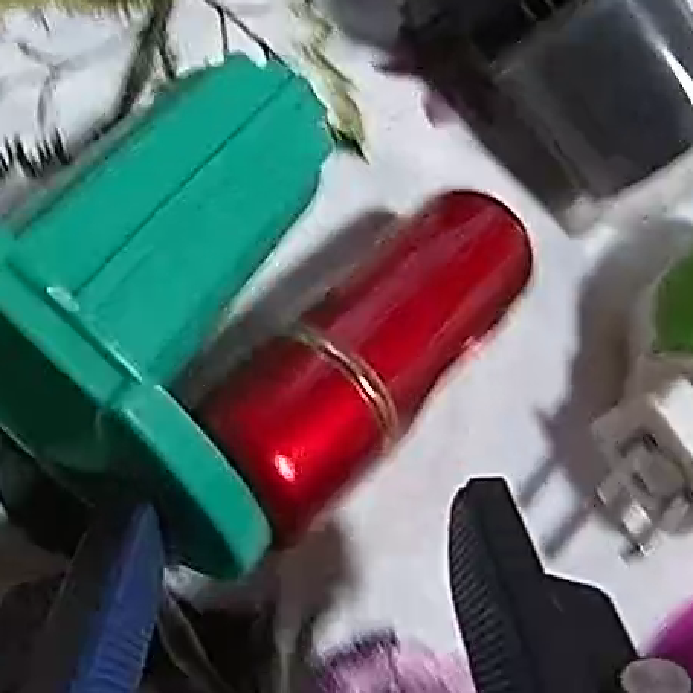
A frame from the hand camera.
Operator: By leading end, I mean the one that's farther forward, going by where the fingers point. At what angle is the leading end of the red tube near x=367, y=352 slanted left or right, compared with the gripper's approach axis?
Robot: 39 degrees right
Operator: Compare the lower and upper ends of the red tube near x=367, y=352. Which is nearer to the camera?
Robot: lower
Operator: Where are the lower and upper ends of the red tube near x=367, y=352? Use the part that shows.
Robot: x=226, y=494 and x=505, y=207
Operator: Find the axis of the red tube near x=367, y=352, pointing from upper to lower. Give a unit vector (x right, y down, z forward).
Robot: [-0.56, 0.56, -0.60]
